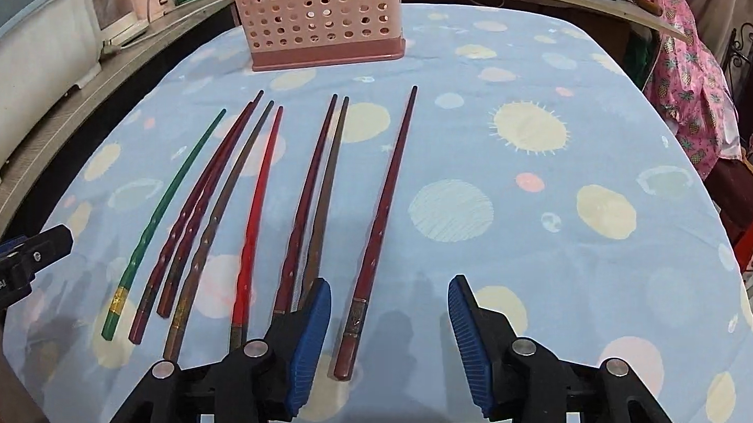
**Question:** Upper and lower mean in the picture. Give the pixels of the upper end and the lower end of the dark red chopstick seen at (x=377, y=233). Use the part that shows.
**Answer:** (x=415, y=86) and (x=339, y=380)

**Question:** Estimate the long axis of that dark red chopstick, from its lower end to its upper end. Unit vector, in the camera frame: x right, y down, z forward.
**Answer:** [0.21, -0.77, 0.61]

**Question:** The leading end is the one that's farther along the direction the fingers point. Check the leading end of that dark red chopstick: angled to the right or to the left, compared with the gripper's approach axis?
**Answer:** Right

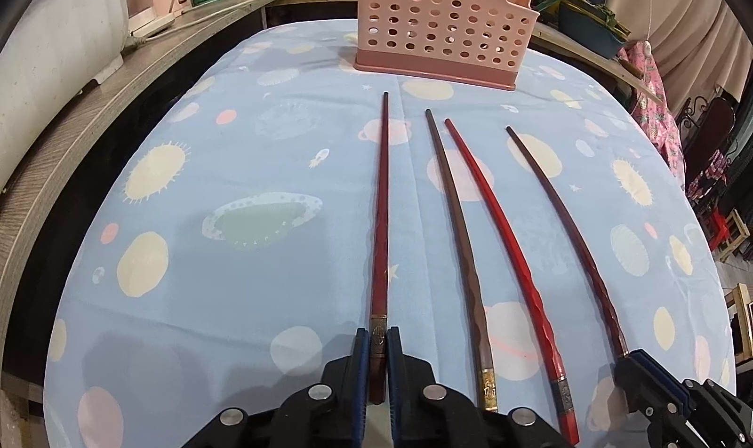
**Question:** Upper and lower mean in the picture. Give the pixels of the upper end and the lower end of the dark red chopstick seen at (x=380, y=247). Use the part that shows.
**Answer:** (x=385, y=91) and (x=375, y=403)

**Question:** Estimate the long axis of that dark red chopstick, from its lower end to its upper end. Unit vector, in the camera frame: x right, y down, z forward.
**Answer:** [0.04, -0.81, 0.59]

